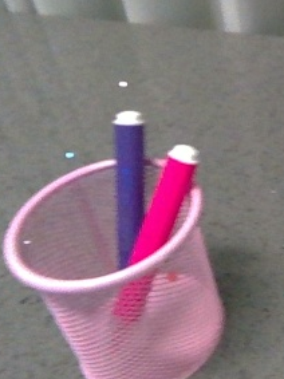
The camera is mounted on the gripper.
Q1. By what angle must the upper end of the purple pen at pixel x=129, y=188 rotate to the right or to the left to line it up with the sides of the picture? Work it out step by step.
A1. Ends: upper x=131, y=111; lower x=128, y=268
Result: Turn it 1° to the left.

